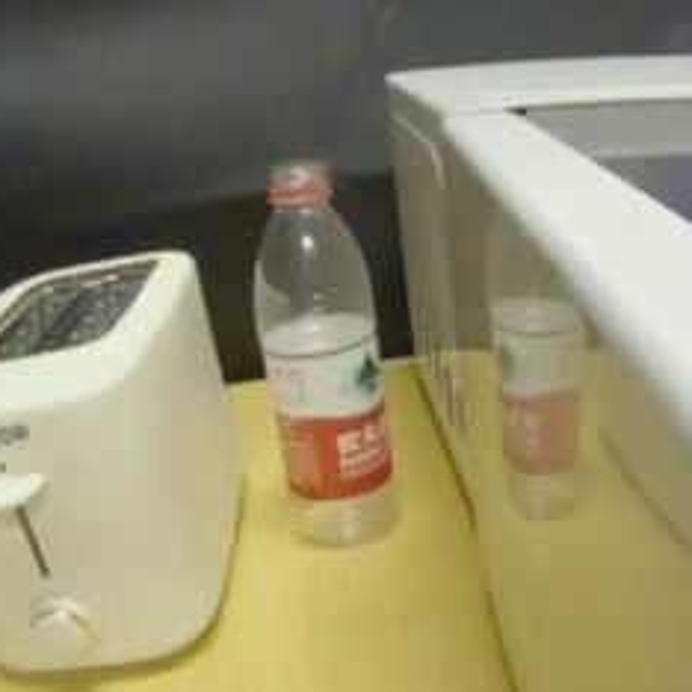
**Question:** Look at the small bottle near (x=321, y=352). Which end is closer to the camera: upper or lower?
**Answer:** The upper end

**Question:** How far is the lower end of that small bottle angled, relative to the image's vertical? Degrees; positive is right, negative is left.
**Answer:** 7

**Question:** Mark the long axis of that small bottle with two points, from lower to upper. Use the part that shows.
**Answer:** (x=350, y=543) and (x=300, y=160)

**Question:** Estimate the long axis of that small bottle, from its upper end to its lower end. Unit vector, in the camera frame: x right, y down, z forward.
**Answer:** (0.11, 0.97, 0.21)

